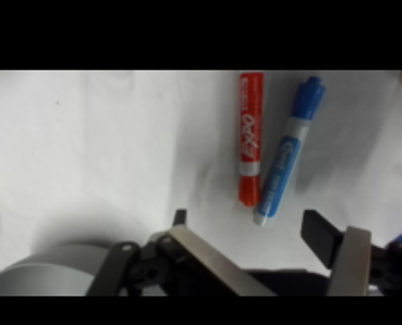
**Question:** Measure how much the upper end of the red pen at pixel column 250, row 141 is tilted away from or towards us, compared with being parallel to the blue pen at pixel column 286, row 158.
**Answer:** 4° towards

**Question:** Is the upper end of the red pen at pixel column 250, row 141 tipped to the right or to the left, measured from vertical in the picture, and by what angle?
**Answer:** 1° right

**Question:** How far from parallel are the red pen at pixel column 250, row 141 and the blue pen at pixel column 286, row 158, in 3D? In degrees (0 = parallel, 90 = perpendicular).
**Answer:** 16°

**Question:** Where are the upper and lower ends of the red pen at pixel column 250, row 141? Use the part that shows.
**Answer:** column 252, row 69 and column 249, row 205

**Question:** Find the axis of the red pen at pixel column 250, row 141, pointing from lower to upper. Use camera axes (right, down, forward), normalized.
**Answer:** x=-0.04, y=-0.98, z=-0.19

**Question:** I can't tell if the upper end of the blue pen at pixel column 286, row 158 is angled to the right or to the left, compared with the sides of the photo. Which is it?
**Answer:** Right

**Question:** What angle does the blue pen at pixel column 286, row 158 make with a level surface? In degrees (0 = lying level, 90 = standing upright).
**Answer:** 3°

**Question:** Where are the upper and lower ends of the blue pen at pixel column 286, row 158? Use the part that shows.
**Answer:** column 316, row 77 and column 261, row 226

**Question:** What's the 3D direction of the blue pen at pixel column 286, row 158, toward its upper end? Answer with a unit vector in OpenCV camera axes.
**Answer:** x=0.24, y=-0.95, z=-0.18

